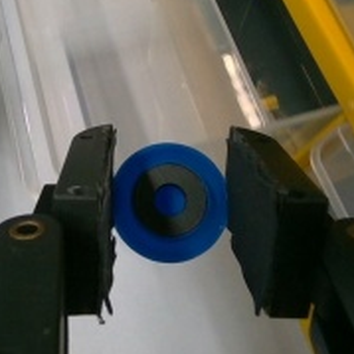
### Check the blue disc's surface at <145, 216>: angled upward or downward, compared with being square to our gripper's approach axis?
Up

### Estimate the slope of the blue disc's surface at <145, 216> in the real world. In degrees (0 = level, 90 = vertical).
7°

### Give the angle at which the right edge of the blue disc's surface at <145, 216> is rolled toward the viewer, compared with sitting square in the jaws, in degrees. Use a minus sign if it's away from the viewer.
0

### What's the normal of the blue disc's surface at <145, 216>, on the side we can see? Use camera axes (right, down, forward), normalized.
[0.11, -0.16, -0.98]

